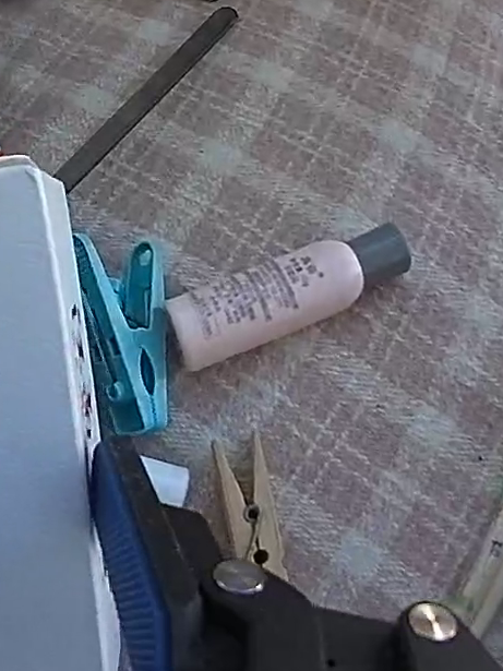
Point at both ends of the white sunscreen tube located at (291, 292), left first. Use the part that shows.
(173, 339) and (405, 242)
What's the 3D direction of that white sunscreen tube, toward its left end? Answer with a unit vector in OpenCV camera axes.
(-0.90, 0.36, -0.23)
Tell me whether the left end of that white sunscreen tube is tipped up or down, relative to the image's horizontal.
down
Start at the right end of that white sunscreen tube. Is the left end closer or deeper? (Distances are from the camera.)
closer
